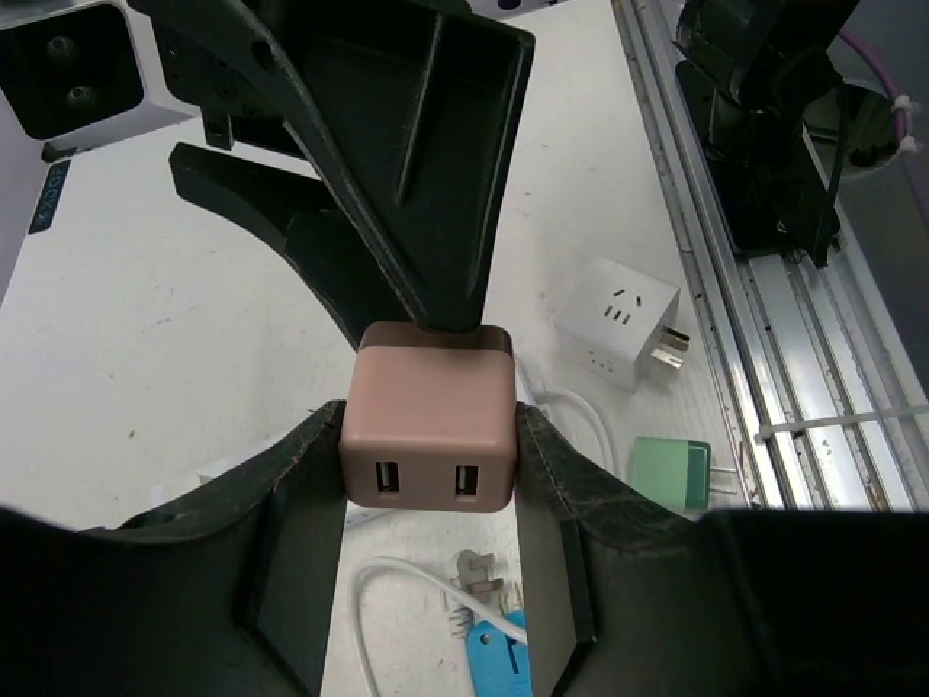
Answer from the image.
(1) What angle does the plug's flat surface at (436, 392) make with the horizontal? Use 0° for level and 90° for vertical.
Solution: 26 degrees.
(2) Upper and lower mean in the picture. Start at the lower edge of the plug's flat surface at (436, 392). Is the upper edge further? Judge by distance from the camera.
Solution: Yes.
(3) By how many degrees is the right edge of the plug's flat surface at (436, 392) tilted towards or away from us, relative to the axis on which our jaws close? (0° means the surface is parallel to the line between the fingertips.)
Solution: 1 degree away.
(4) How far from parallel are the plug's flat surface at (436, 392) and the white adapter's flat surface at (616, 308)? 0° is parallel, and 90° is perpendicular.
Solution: 26 degrees.
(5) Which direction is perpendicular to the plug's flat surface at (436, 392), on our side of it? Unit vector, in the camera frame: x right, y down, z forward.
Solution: [0.03, -0.71, -0.70]
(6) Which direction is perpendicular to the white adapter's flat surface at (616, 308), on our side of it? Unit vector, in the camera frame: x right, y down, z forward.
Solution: [-0.27, -0.41, -0.87]
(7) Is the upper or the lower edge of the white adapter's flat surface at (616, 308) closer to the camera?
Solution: Lower.
